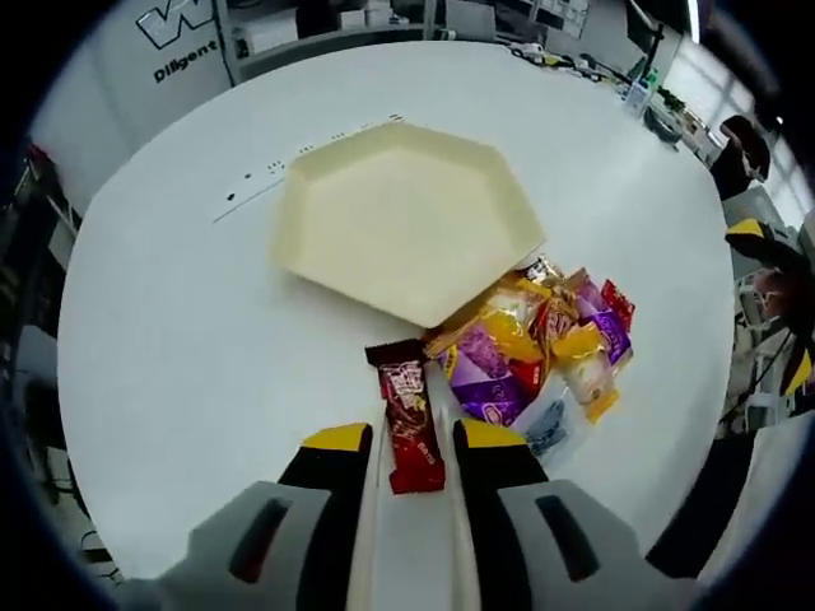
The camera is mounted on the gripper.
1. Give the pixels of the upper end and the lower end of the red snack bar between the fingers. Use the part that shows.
x=395, y=342 and x=425, y=492
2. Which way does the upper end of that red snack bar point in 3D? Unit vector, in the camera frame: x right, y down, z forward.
[-0.18, -0.92, 0.36]
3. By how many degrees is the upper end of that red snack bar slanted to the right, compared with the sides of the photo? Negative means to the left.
-11
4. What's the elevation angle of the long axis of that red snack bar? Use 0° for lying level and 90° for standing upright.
2 deg
